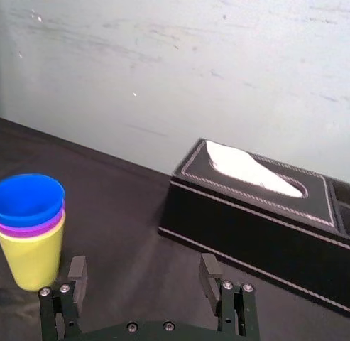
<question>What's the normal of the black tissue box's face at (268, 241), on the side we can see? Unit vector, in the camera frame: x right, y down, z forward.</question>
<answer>(-0.33, 0.44, -0.83)</answer>
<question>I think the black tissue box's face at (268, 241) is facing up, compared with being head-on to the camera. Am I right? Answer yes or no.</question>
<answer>No.</answer>
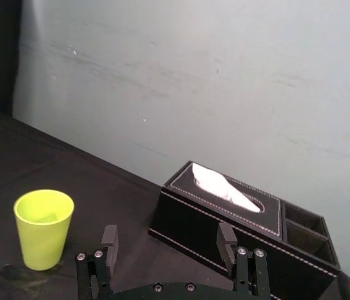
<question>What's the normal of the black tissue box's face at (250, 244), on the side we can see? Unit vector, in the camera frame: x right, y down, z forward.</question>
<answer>(-0.37, 0.28, -0.89)</answer>
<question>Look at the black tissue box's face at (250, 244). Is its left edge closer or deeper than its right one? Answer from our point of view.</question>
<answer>Deeper.</answer>
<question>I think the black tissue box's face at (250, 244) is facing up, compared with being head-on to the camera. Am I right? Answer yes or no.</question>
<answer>No.</answer>
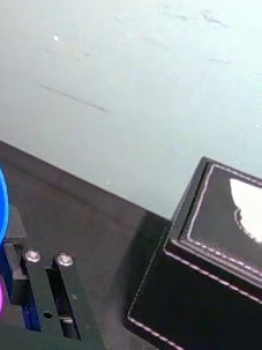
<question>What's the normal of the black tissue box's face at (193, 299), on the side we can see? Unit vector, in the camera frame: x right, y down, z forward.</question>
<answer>(-0.28, 0.49, -0.83)</answer>
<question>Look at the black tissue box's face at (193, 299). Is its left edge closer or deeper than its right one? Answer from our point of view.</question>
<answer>Deeper.</answer>
